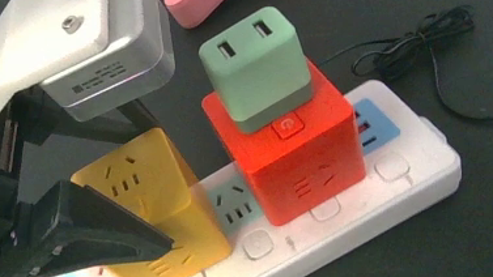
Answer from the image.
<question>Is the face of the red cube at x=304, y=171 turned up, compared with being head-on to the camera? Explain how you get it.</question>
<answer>Normal (right, down, forward): [0.43, 0.64, -0.64]
Result: no</answer>
